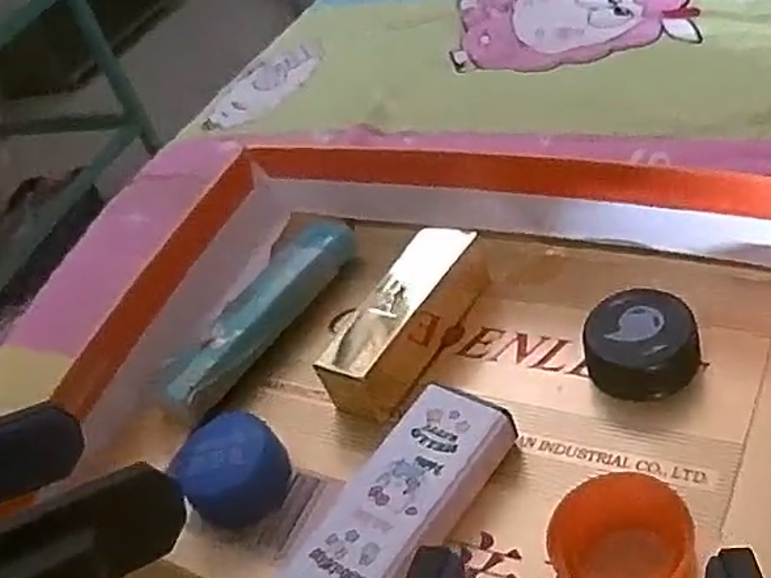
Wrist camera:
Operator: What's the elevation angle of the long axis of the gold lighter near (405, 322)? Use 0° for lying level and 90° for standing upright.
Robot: 0°.
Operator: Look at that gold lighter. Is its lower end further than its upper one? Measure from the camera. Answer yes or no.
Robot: No.
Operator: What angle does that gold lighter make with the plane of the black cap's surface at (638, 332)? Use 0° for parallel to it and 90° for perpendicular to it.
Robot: 2°.
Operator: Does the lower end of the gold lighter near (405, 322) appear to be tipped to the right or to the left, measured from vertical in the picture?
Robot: To the left.
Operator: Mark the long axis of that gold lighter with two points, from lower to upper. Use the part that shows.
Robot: (341, 412) and (470, 232)
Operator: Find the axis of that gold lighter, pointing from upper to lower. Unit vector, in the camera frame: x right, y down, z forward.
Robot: [-0.53, 0.69, -0.49]
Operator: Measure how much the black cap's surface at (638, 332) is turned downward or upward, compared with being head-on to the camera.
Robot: Upward by 41°.
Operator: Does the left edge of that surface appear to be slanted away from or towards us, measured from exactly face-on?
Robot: Away from us.
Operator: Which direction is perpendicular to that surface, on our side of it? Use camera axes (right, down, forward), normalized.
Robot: [-0.34, -0.68, -0.64]
